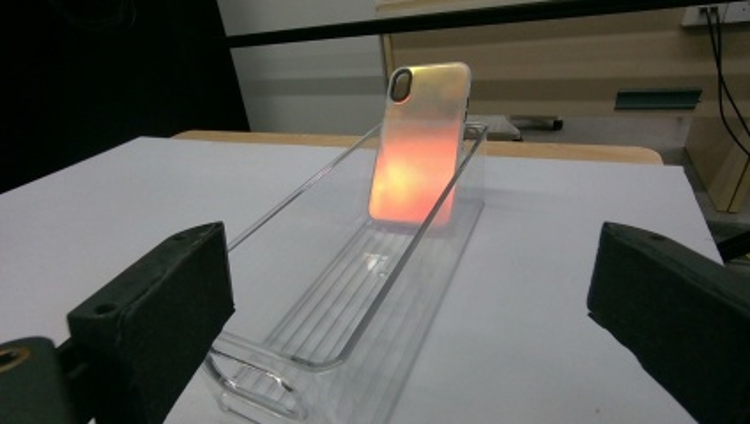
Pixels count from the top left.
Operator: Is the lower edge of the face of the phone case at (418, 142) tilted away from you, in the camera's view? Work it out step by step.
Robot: Normal (right, down, forward): [-0.37, -0.18, -0.91]
Result: nope
